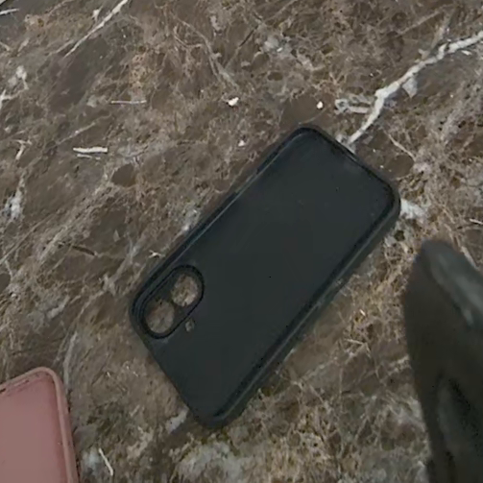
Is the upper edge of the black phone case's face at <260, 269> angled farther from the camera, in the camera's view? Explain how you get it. Normal (right, down, forward): x=-0.22, y=-0.45, z=-0.87
Result: Yep.
